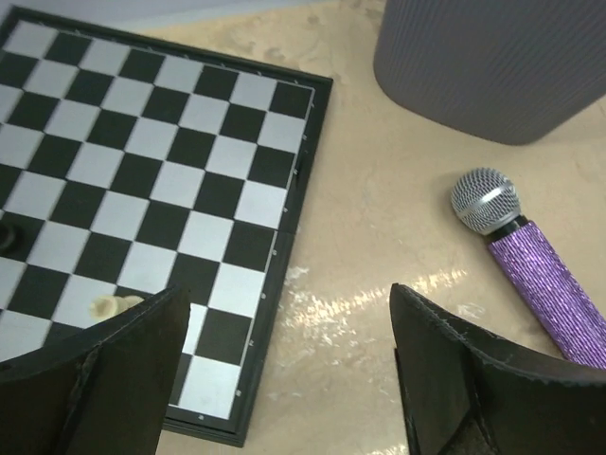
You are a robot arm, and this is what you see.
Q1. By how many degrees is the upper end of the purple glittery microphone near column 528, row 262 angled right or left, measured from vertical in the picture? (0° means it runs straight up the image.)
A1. left by 36 degrees

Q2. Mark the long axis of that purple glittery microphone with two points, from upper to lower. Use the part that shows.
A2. column 465, row 174 and column 605, row 369

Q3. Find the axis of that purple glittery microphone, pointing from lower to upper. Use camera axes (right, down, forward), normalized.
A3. (-0.53, -0.83, 0.15)

